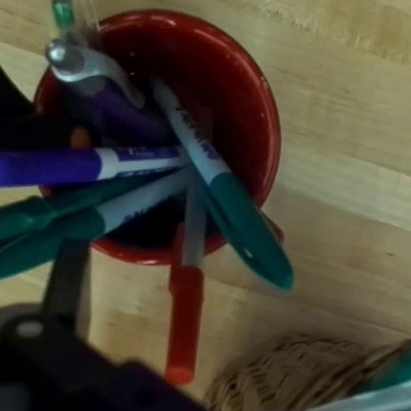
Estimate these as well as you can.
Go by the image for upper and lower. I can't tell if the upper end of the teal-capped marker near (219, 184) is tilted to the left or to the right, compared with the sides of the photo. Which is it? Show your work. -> Ends: upper (156, 78); lower (283, 292)
Result: To the left
